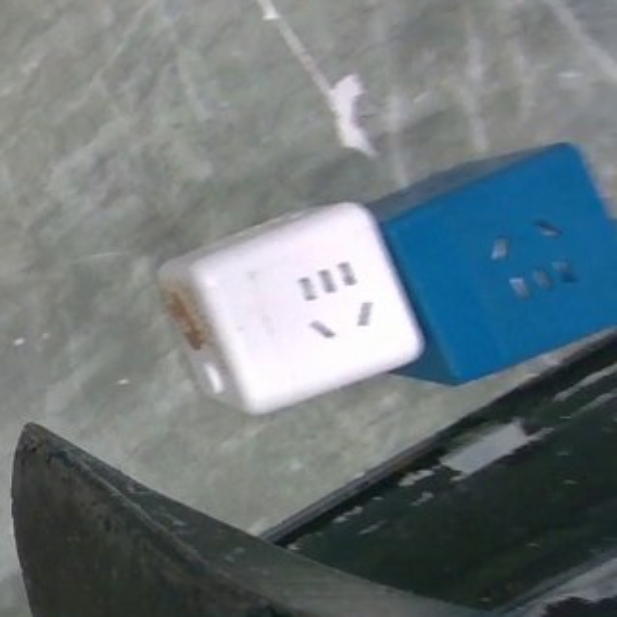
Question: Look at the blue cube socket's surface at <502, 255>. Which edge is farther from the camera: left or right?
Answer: the right edge

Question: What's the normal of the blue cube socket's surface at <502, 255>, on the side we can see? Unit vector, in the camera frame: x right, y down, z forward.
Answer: (0.38, 0.03, -0.92)

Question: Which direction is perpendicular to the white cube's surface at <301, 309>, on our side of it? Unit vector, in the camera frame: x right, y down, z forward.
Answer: (0.37, 0.03, -0.93)

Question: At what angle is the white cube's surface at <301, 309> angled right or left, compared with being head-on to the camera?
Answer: 21 degrees right

